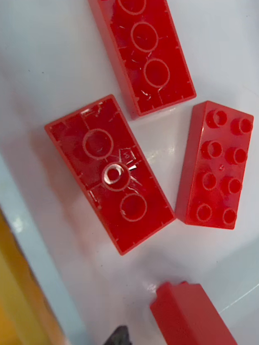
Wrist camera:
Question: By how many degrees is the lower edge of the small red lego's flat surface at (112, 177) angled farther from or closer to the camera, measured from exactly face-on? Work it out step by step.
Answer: Normal (right, down, forward): x=0.15, y=0.04, z=-0.99
Result: Farther by 3°.

